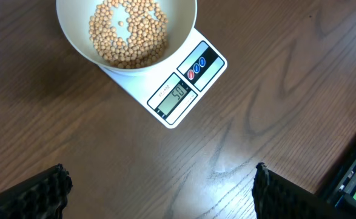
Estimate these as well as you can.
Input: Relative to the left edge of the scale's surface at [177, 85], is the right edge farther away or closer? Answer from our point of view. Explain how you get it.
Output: Normal (right, down, forward): x=0.24, y=-0.01, z=-0.97
Result: farther away
